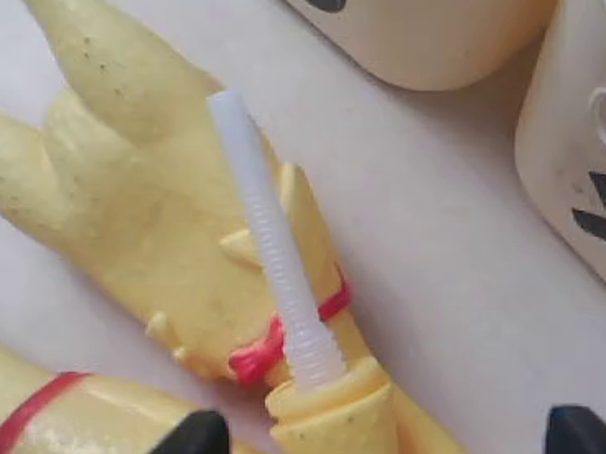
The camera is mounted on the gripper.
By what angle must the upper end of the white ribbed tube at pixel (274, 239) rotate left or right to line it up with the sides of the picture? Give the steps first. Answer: Ends: upper (224, 90); lower (322, 385)
Result: turn it 18 degrees right
